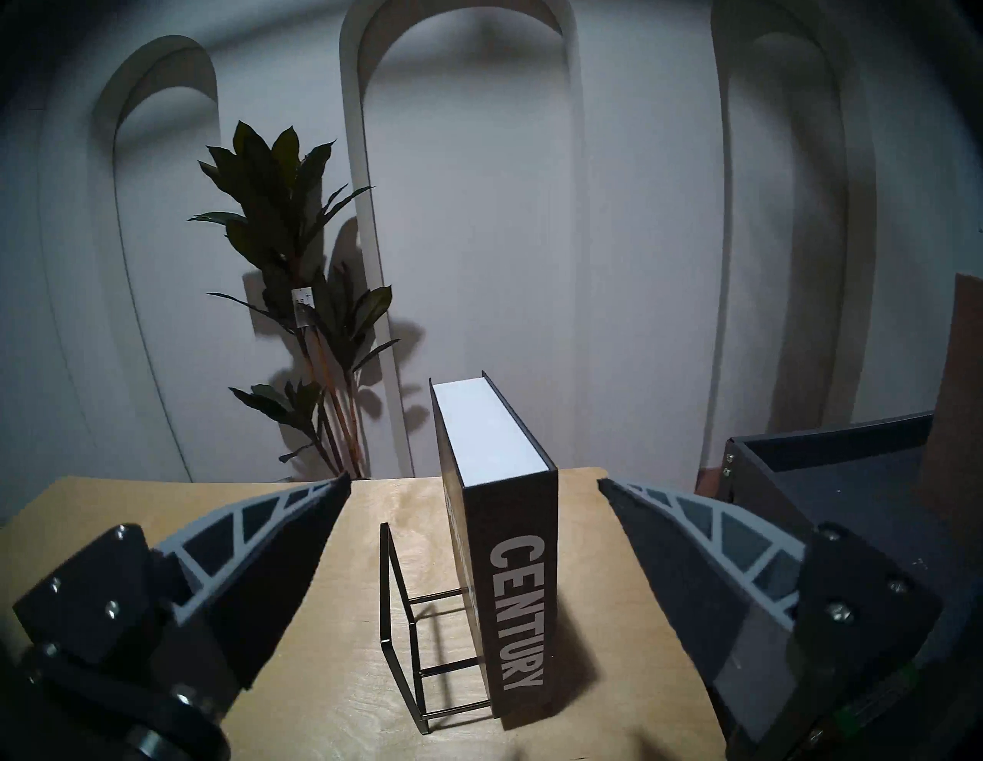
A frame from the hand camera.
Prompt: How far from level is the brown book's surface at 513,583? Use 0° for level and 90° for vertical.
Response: 90 degrees

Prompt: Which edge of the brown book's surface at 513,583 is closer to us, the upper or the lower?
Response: Upper

